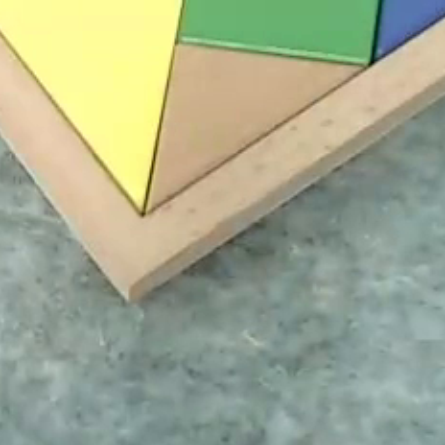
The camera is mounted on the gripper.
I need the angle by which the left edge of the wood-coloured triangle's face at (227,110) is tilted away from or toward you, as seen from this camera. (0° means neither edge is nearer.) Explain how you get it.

Normal (right, down, forward): [0.06, -0.47, -0.88]
Result: 4° toward me

